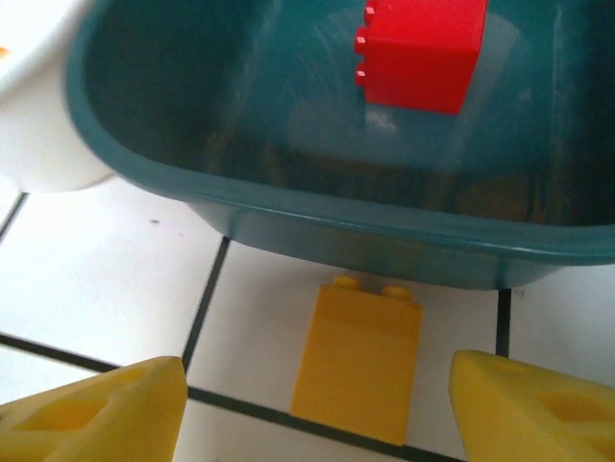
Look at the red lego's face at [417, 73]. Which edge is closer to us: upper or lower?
the upper edge
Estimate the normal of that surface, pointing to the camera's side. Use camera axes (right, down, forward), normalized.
(-0.28, 0.88, -0.38)
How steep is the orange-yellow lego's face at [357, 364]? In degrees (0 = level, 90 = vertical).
1°
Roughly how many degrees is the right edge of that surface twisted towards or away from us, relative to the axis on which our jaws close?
7° towards us
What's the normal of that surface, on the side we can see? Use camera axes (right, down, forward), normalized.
(-0.14, -0.40, -0.90)
